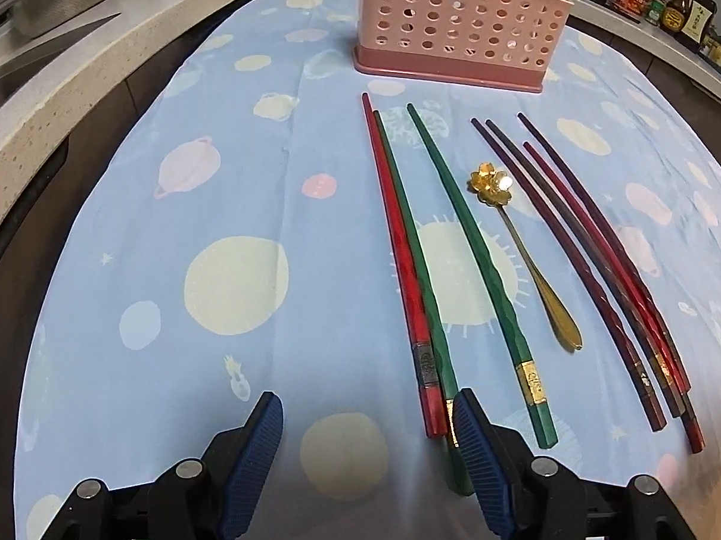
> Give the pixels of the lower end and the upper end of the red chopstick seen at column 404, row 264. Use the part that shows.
column 438, row 438 and column 363, row 93
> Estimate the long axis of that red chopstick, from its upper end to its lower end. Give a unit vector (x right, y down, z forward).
[0.12, 0.83, -0.54]
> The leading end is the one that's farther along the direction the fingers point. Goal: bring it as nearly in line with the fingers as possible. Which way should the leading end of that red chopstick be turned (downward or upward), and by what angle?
Turn it down by 46 degrees.
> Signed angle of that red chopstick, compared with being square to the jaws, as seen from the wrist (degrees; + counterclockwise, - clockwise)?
10
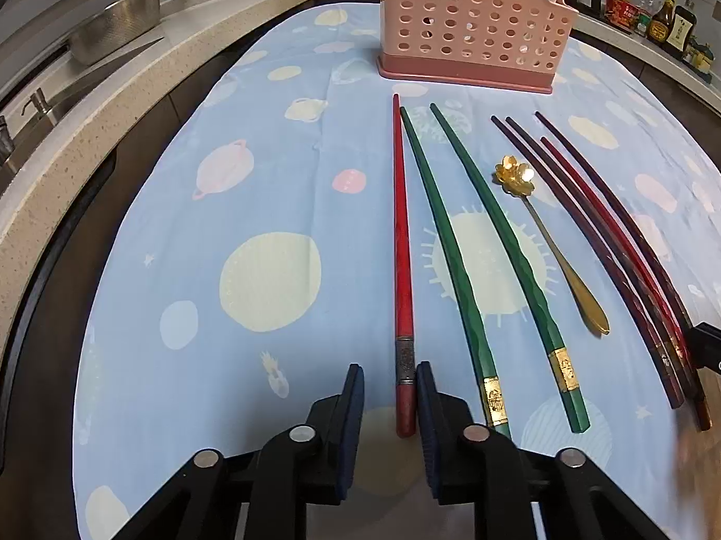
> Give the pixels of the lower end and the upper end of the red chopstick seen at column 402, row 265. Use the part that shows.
column 406, row 438 and column 395, row 94
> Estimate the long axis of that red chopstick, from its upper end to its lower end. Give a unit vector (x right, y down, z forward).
[-0.04, 0.85, -0.52]
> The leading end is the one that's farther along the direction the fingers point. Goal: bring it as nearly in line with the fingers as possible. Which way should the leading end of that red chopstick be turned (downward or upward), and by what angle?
Turn it down by 47 degrees.
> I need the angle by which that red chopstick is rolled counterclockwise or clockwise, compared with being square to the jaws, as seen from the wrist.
0 degrees.
